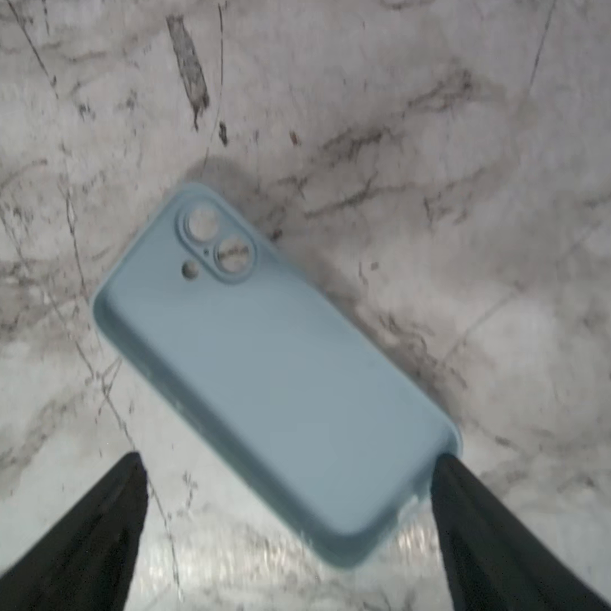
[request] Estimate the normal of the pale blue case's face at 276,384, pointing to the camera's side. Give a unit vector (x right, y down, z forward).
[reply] (-0.04, 0.12, -0.99)
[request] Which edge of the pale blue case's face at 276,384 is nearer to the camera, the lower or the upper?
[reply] the upper edge
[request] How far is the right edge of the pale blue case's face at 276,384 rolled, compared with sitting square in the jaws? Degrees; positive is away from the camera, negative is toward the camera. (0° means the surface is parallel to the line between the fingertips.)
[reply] -5
